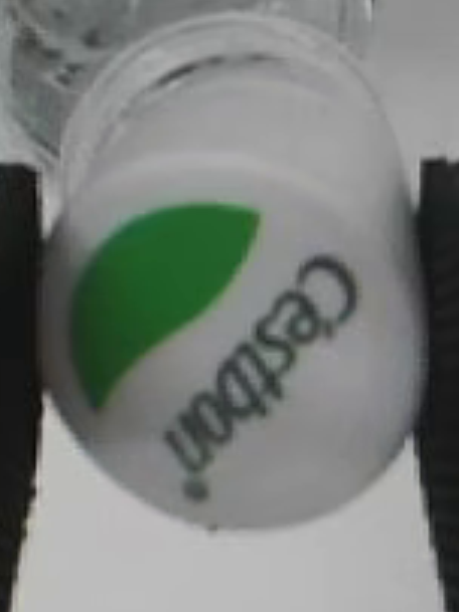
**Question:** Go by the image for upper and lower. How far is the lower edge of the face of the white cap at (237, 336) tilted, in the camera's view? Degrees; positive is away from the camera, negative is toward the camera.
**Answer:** 22

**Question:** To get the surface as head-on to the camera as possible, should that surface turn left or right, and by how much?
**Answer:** Turn it 9 deg right.

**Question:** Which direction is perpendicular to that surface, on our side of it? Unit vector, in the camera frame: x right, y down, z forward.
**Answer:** [-0.14, 0.35, -0.92]

